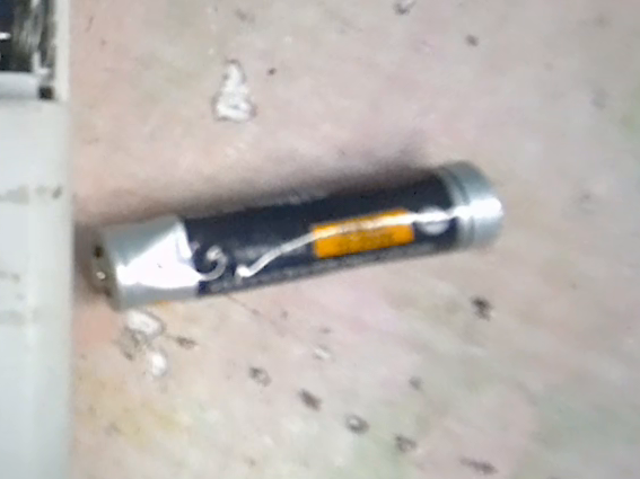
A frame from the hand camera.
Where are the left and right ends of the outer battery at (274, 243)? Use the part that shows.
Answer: (93, 275) and (501, 204)
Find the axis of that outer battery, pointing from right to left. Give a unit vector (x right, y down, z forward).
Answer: (-0.90, 0.20, -0.39)
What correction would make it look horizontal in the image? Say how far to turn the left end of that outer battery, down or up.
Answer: Turn it 10° up.
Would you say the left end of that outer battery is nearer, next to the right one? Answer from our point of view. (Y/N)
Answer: Y
